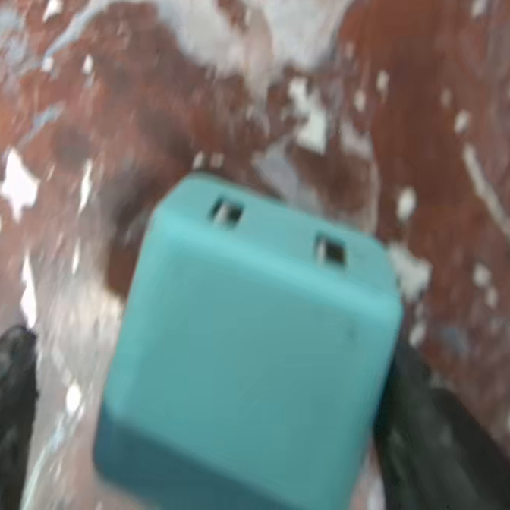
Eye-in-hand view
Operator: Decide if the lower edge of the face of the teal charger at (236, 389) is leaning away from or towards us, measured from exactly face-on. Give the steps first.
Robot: Normal (right, down, forward): (-0.07, 0.31, -0.95)
Result: Away
